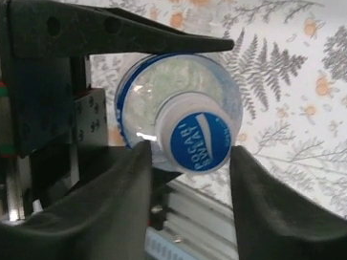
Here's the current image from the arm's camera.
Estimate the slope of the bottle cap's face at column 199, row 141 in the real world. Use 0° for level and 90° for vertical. 52°.
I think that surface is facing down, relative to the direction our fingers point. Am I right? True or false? False.
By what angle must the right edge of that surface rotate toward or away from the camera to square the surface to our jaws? Turn it toward the camera by 10°.
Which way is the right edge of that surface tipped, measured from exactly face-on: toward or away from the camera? Away from the camera.
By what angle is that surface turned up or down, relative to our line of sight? Down by 18°.
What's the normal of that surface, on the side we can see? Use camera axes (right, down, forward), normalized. [0.11, 0.27, -0.96]
